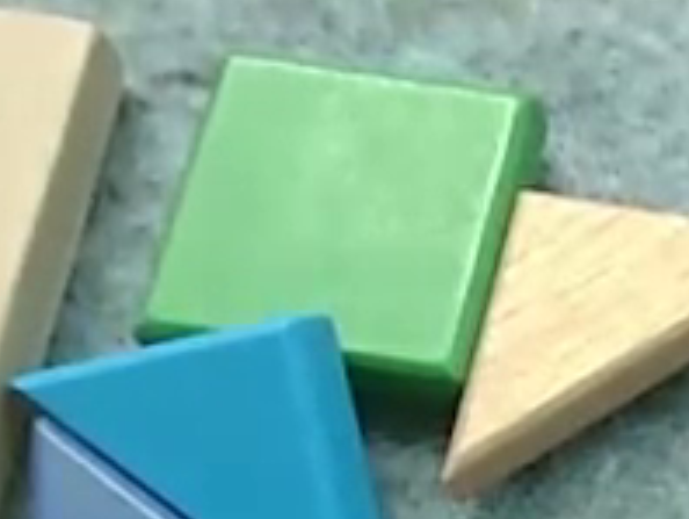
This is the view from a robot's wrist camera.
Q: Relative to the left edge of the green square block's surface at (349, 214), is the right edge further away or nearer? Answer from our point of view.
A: nearer
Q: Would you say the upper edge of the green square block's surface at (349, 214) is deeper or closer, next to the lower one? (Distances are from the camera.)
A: deeper
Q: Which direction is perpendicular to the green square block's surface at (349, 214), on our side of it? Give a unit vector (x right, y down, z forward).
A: [-0.32, -0.46, -0.83]
